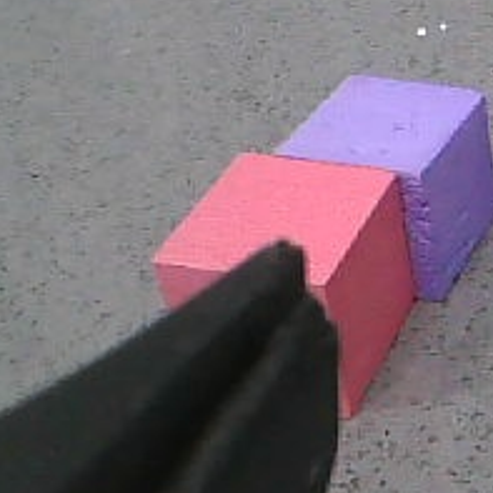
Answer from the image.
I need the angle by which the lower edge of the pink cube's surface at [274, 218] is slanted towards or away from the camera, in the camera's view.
52° towards
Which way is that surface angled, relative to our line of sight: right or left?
Left
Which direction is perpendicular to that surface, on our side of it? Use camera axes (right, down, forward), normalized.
[-0.20, -0.76, -0.62]
